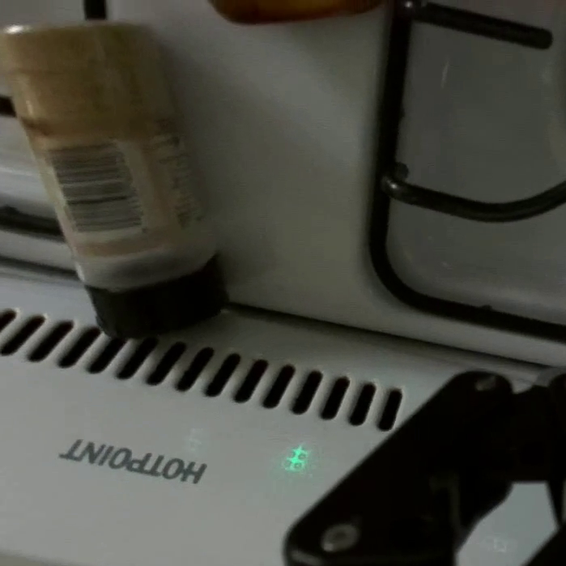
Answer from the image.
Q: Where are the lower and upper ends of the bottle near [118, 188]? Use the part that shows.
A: [169, 330] and [60, 23]
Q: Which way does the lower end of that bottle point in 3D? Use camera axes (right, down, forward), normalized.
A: (0.22, 0.92, 0.32)
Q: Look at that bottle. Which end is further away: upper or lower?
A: lower
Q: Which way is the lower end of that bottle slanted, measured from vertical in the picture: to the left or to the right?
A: right
